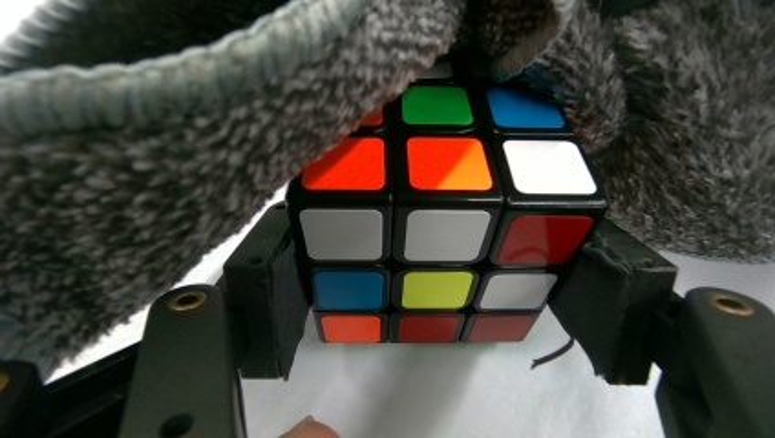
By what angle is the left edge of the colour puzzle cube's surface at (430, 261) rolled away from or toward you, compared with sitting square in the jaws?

0 degrees

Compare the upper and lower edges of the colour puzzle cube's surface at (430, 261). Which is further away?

Lower

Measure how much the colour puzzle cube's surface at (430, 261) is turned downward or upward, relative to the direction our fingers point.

Down by 29 degrees

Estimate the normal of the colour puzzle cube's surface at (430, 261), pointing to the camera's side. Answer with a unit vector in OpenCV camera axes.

[0.00, 0.73, -0.68]

